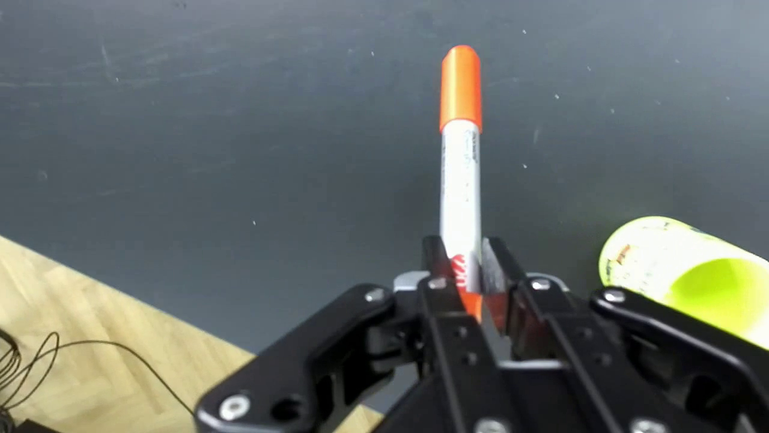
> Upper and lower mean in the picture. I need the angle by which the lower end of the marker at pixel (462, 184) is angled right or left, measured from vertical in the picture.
right by 1 deg
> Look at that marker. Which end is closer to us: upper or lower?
lower
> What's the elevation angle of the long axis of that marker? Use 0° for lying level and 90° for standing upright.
38 deg
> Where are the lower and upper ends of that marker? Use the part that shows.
(465, 316) and (460, 45)
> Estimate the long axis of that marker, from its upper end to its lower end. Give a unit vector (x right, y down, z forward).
(-0.05, 0.92, -0.38)
